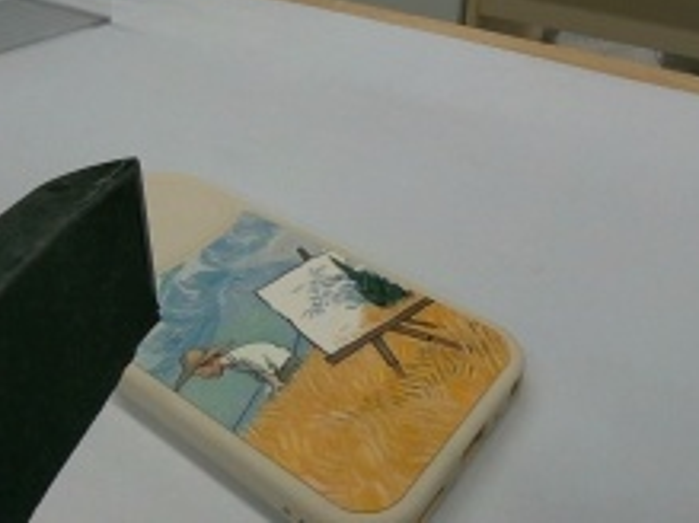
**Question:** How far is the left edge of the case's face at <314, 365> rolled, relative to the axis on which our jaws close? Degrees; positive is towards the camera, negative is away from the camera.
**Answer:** 3

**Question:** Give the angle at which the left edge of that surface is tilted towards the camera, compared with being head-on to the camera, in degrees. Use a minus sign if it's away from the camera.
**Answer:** -2

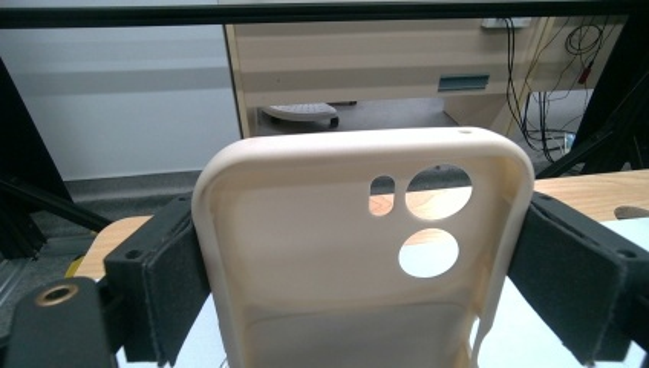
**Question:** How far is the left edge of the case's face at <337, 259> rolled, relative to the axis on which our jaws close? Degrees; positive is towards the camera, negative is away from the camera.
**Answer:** 5

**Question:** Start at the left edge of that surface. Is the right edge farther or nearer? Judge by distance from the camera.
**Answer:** Farther

